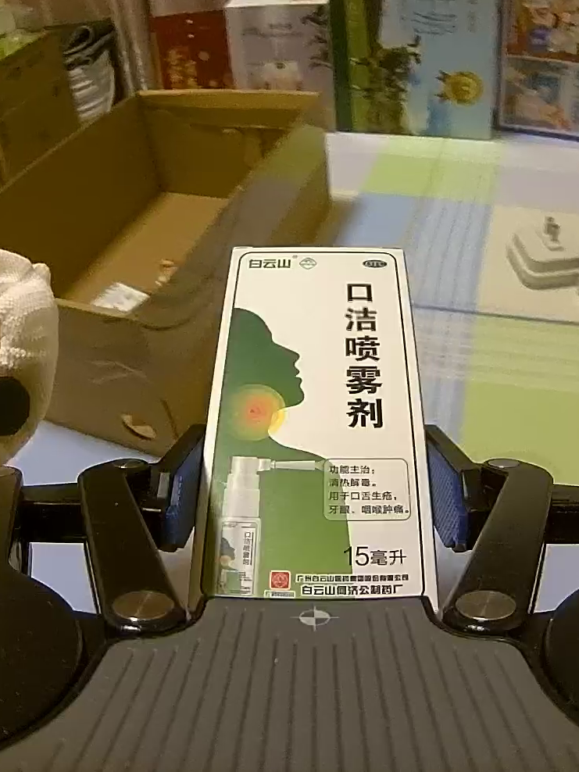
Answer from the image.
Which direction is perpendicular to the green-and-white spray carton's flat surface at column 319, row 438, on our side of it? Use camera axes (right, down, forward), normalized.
(-0.05, -0.56, -0.83)
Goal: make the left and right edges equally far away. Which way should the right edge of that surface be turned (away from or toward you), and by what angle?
Turn it away from me by 1 degree.
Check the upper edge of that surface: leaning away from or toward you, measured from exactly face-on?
Away from me.
